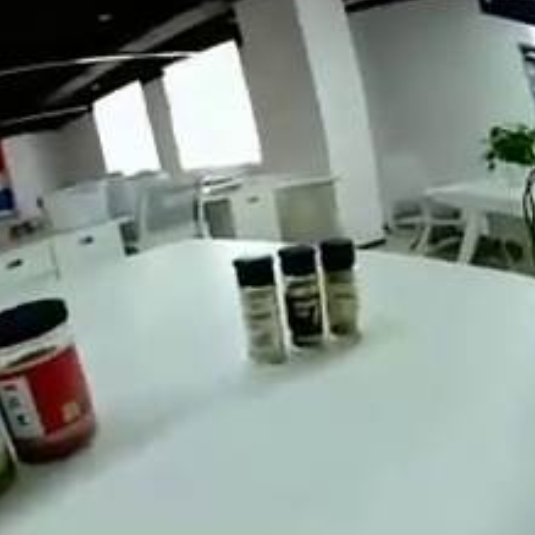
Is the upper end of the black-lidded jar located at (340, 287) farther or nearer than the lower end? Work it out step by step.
Ends: upper (335, 238); lower (344, 336)
Axis, lower to upper (right, down, forward): (-0.12, -0.97, -0.19)
Result: Nearer.
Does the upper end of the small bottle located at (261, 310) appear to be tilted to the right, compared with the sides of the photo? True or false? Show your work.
Ends: upper (252, 255); lower (269, 364)
Result: False.
